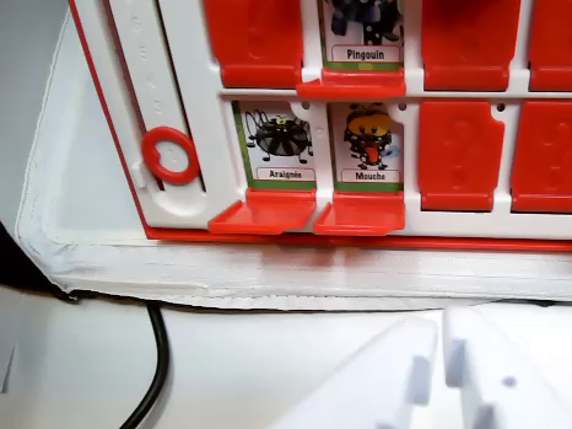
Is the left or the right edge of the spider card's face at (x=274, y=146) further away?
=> left
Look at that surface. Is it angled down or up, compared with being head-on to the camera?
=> down
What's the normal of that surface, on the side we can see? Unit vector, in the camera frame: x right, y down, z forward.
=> [-0.30, 0.40, -0.87]
